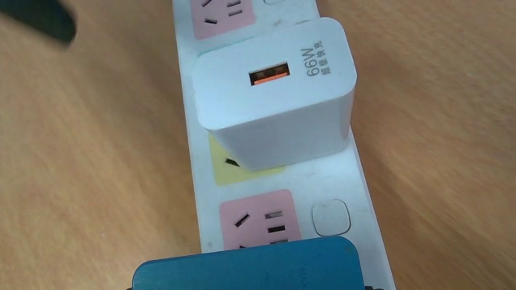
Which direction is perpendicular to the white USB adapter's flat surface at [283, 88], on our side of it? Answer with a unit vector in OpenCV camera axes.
x=-0.19, y=-0.30, z=-0.93
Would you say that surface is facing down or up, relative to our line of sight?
Up
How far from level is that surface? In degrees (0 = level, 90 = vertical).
4 degrees
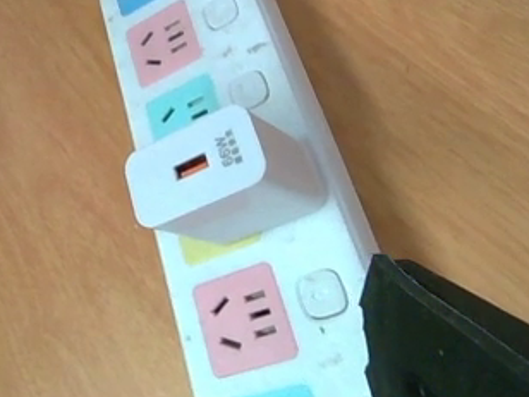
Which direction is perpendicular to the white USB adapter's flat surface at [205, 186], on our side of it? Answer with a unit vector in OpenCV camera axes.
x=-0.40, y=-0.17, z=-0.90
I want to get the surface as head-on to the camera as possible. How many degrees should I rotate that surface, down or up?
Turn it 12 degrees down
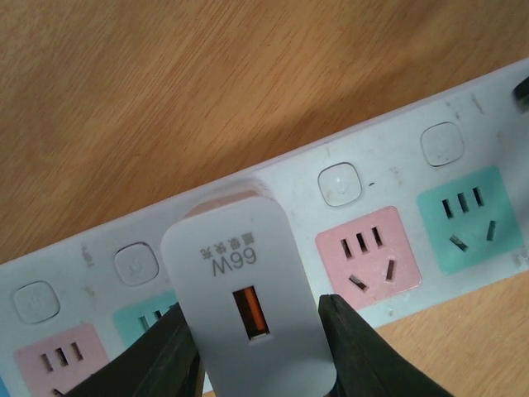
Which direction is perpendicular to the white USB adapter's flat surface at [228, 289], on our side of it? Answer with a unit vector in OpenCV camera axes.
x=0.03, y=0.12, z=-0.99
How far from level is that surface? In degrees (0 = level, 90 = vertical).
2 degrees
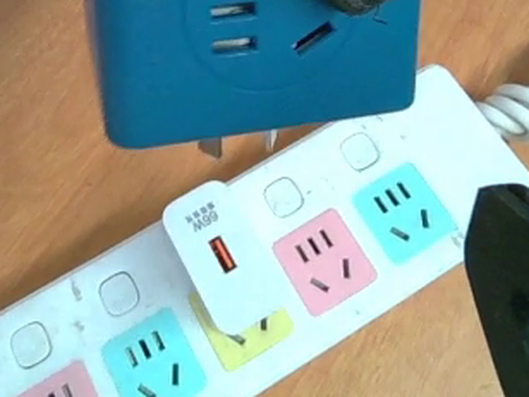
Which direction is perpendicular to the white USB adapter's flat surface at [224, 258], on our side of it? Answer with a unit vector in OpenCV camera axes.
x=0.11, y=-0.16, z=-0.98
